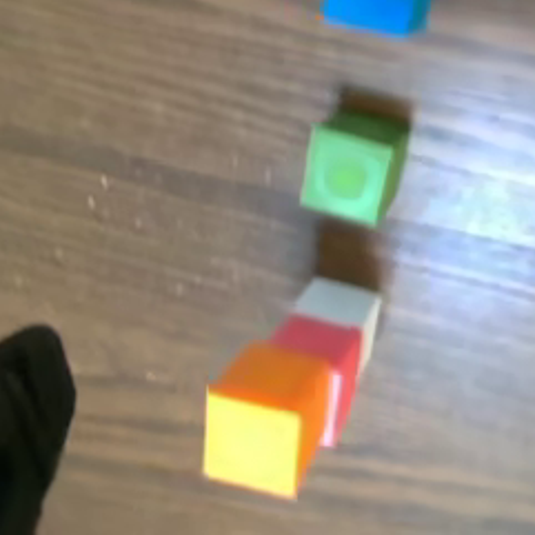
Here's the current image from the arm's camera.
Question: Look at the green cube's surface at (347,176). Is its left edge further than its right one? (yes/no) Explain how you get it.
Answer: Normal (right, down, forward): (-0.38, 0.36, -0.85)
Result: Yes.

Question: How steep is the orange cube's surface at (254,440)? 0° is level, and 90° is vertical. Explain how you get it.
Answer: Normal (right, down, forward): (-0.39, 0.34, -0.86)
Up: (-0.37, 0.36, -0.86)
Result: 2 deg.

